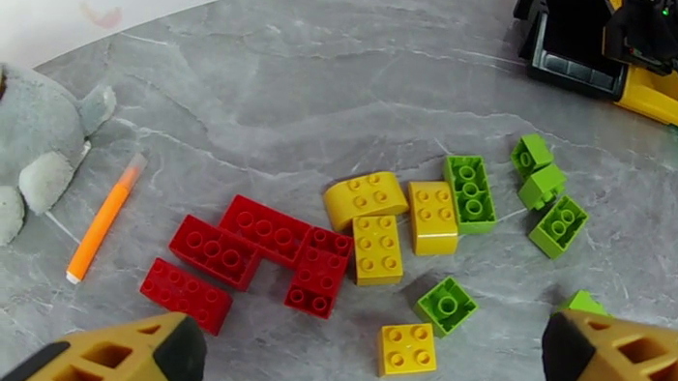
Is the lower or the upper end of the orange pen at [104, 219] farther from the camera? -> Upper.
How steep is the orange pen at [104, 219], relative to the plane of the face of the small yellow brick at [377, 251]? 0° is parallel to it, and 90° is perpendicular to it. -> 1°.
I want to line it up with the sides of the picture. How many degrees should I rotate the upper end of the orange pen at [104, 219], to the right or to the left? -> Turn it 30° left.
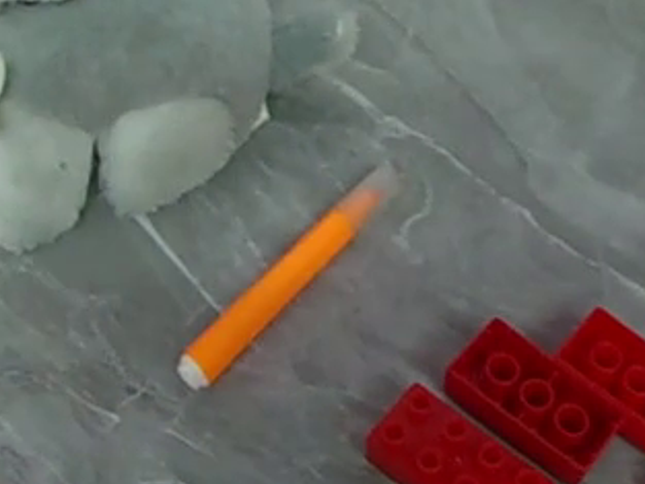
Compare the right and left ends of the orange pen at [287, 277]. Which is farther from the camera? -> Right.
